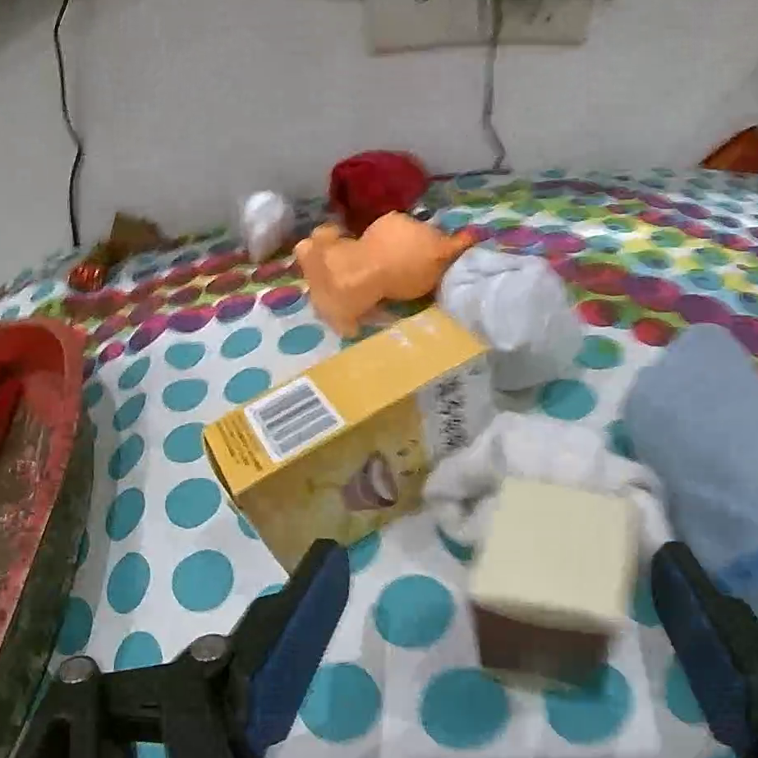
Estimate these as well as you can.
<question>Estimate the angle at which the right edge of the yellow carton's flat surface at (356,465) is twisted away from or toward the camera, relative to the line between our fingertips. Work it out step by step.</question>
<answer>Normal (right, down, forward): (0.48, 0.47, -0.74)
Line between the fingertips: (0.98, 0.00, -0.22)
Result: 39 degrees away</answer>
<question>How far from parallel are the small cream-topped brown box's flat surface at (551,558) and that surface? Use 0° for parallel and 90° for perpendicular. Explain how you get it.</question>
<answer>Normal (right, down, forward): (-0.16, -0.75, -0.65)
Other normal: (0.48, 0.47, -0.74)
Result: 87 degrees</answer>
